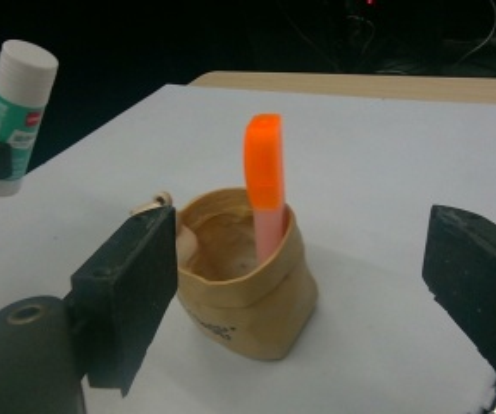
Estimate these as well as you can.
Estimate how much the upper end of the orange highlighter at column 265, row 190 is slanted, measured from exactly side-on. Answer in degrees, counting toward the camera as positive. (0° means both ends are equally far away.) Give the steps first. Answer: Ends: upper column 261, row 115; lower column 270, row 264
Axis, lower to upper (right, down, forward): x=-0.08, y=-0.90, z=-0.43
Result: 24
